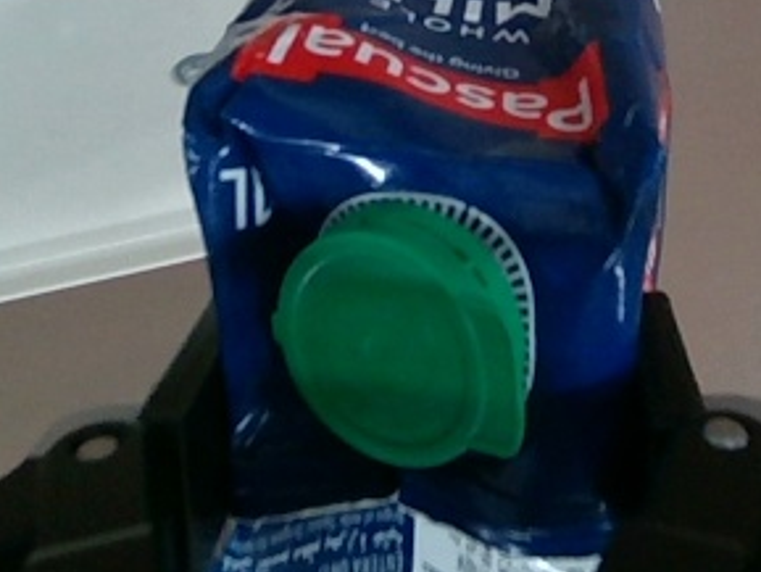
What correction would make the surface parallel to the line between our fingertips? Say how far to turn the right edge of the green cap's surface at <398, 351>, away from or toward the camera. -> turn it 11 deg away from the camera
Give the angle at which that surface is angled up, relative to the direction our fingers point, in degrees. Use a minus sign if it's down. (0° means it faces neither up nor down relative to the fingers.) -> -8
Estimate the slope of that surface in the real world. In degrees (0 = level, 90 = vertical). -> 14 deg
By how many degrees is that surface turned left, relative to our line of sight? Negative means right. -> 19
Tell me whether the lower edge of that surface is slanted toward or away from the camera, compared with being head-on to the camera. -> away
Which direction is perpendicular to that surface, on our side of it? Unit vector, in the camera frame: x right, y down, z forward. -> (-0.29, 0.52, -0.81)
